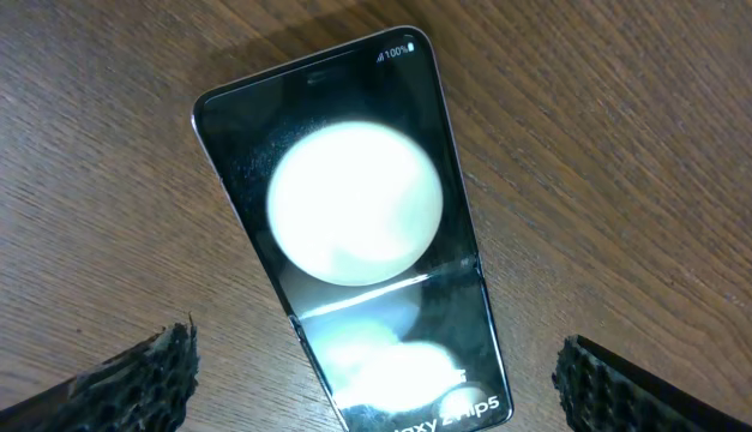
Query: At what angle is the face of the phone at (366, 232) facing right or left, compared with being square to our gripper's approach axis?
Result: 8 degrees right
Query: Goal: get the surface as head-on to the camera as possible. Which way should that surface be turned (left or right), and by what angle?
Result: Turn it 6 degrees left
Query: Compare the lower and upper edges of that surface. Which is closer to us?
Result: Upper
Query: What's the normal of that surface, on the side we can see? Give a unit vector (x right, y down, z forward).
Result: [0.12, 0.33, -0.94]
